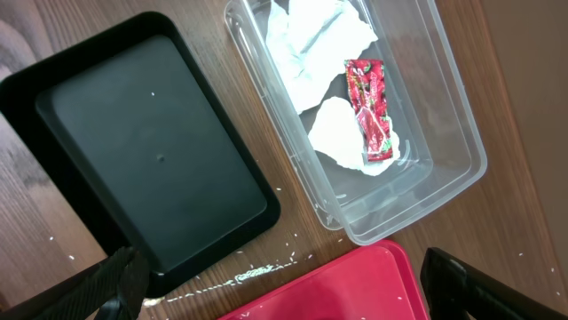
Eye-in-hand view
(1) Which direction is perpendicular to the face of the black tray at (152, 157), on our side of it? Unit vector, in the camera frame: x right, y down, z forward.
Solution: x=0.22, y=0.07, z=-0.97
